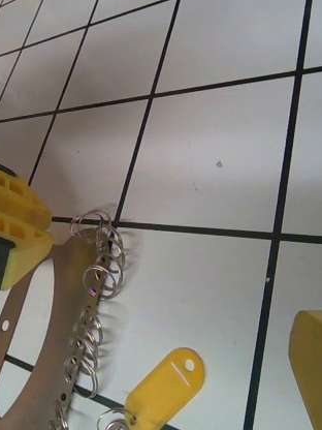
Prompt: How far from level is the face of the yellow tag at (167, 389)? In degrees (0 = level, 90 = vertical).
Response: 1 degree

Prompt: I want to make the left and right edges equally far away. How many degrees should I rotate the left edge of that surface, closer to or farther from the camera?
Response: Turn it 26 degrees closer to the camera

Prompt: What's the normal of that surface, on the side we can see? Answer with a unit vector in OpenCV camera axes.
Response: (-0.45, -0.41, -0.79)

